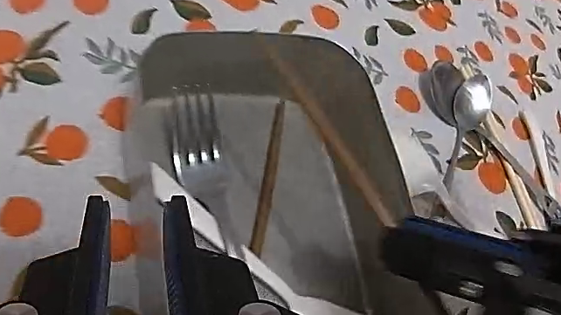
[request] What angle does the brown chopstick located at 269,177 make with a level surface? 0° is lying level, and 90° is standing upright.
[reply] 1°.
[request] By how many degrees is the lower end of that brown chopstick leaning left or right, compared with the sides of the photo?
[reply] 10° left.
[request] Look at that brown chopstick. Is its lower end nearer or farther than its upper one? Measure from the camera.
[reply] Nearer.
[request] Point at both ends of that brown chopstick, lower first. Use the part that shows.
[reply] 254,254 and 281,98
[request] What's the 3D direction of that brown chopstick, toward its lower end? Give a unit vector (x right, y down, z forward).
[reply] (-0.12, 0.85, -0.51)
